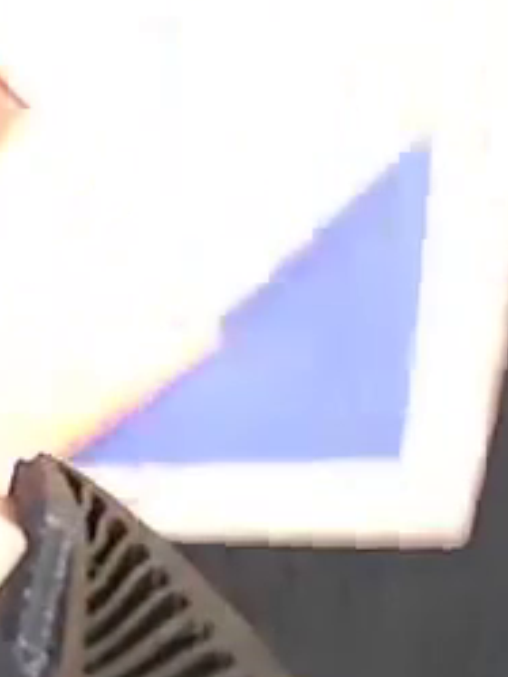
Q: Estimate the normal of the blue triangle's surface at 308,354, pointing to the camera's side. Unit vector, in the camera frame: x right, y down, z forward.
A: [0.24, 0.46, -0.86]
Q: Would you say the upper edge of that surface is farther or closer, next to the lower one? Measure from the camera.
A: closer
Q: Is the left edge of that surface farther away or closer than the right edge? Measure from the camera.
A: closer
